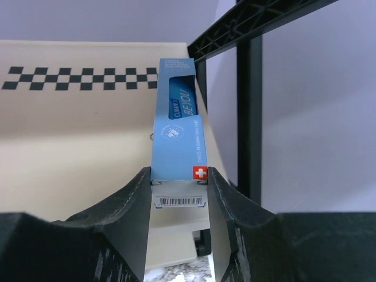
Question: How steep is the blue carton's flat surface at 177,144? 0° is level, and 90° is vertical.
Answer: 11°.

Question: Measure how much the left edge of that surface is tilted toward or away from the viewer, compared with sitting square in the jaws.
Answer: Toward by 2°.

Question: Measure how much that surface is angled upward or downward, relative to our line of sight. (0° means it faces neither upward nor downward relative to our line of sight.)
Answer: Up by 44°.

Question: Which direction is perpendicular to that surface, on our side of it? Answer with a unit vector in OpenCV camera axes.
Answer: [0.02, -0.70, -0.71]

